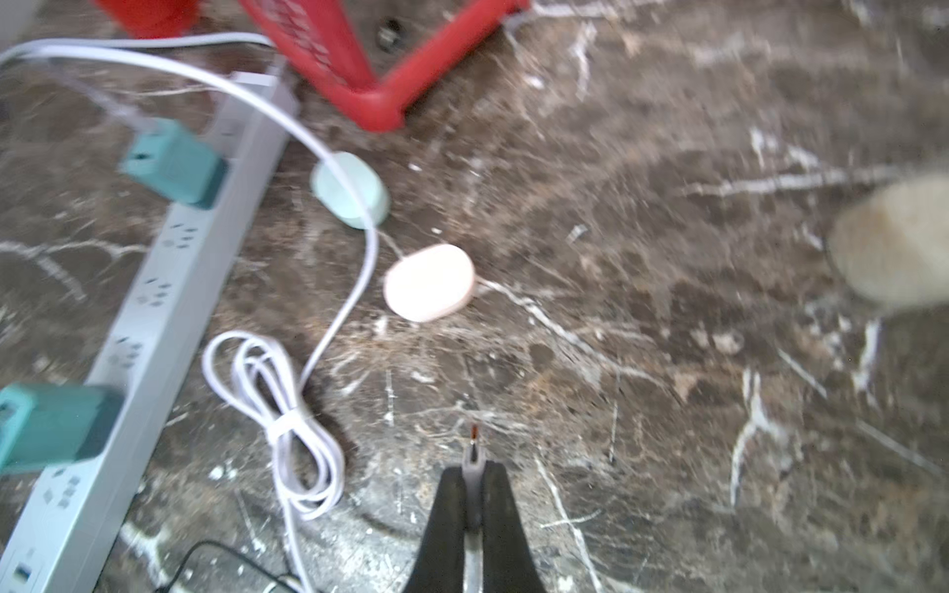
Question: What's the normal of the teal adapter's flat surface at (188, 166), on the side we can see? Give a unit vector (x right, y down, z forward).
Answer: (0.95, 0.21, -0.22)

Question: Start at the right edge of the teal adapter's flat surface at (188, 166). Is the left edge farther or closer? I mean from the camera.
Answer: closer

